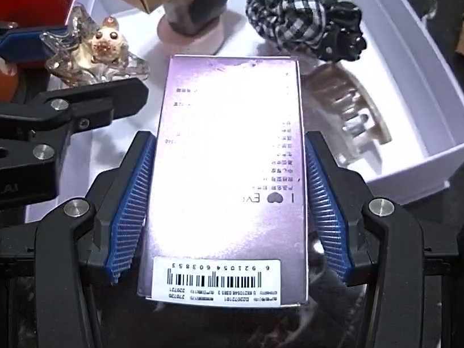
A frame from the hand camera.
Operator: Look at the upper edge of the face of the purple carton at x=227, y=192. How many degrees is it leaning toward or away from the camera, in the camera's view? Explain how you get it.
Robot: Normal (right, down, forward): x=-0.02, y=-0.29, z=-0.96
Result: 14 degrees away.
